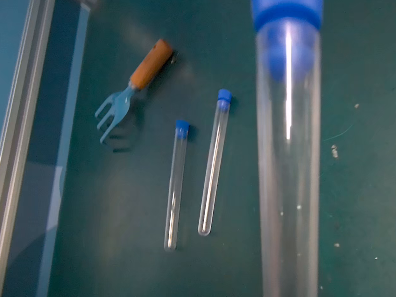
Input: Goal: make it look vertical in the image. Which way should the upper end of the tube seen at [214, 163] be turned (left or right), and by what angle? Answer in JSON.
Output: {"turn": "left", "degrees": 9}
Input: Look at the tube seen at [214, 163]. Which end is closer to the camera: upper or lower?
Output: The lower end
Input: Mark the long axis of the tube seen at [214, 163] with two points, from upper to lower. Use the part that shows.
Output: [225, 89] and [202, 235]
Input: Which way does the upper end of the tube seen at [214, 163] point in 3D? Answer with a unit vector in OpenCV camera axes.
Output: x=0.18, y=-0.96, z=0.22
